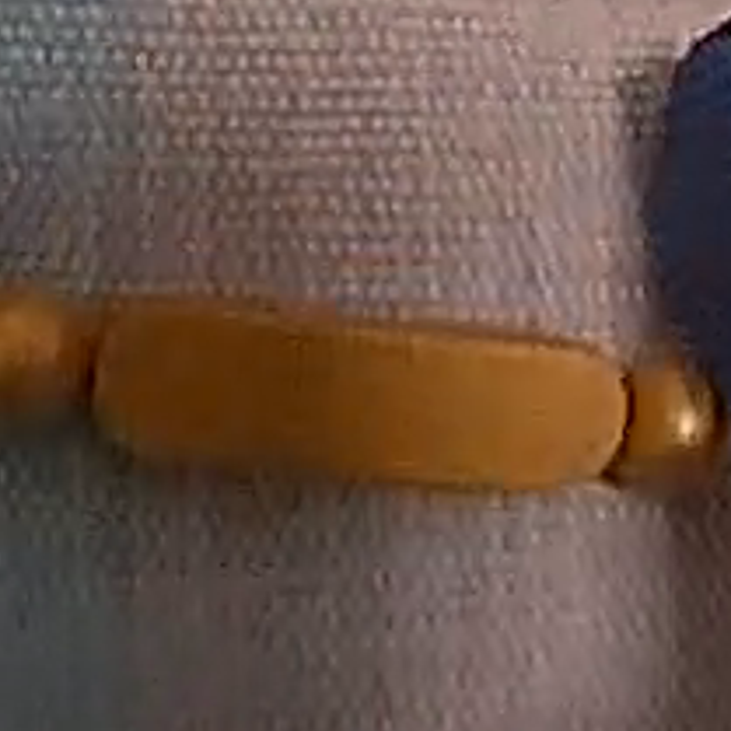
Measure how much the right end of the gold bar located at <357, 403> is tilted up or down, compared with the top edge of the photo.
5 deg down
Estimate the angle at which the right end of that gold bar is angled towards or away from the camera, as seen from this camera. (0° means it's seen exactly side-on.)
14 deg away
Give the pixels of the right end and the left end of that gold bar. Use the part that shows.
<626, 424> and <89, 372>
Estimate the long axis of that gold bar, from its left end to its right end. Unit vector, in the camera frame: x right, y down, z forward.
[0.97, 0.12, 0.23]
